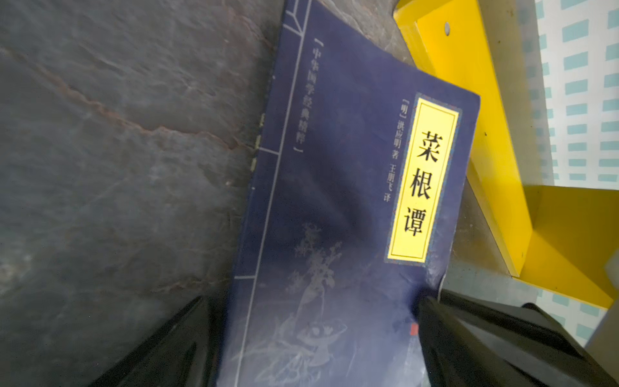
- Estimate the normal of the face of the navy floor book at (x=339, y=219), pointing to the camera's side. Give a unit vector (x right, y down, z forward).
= [0.40, 0.10, -0.91]
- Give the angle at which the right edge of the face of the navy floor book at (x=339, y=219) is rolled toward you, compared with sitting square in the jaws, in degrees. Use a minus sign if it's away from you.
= -24
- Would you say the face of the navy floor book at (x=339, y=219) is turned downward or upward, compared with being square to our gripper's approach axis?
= up
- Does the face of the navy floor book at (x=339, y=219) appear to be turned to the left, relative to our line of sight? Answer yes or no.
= no
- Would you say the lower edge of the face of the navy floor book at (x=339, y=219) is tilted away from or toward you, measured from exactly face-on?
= away
